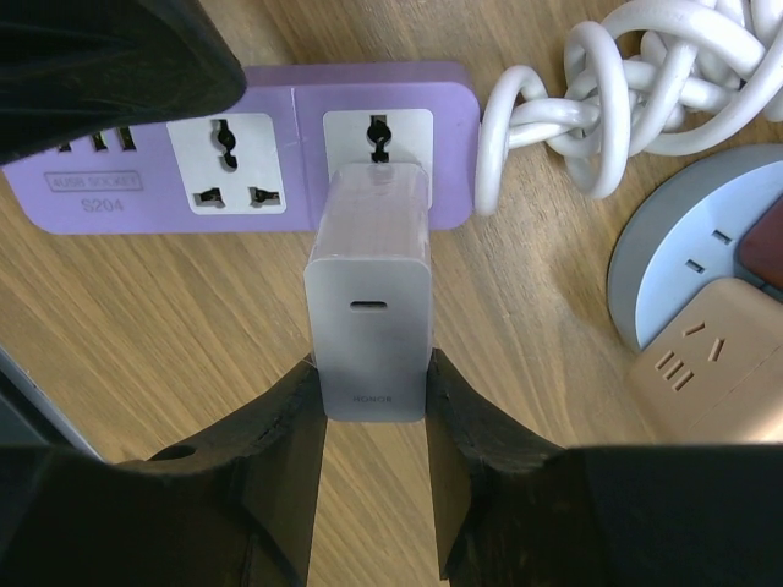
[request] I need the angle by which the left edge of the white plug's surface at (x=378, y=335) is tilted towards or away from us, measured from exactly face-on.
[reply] away by 6°
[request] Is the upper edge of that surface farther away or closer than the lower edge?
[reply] closer
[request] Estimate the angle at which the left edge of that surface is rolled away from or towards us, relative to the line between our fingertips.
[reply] away by 3°
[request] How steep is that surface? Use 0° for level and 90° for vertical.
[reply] 10°
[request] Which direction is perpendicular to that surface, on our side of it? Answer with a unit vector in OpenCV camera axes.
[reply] (-0.06, 0.58, -0.81)
